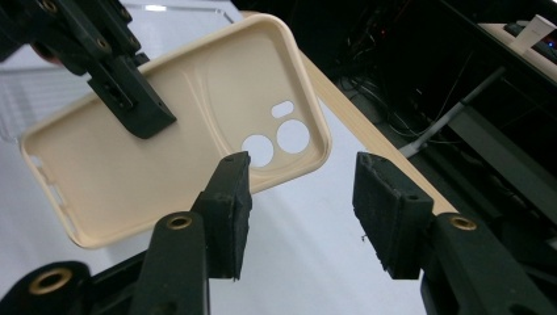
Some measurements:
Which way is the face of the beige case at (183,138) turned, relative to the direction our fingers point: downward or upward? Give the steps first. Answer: Normal (right, down, forward): [-0.07, 0.16, -0.98]
Fingers: [-0.01, -0.31, 0.95]
Result: up
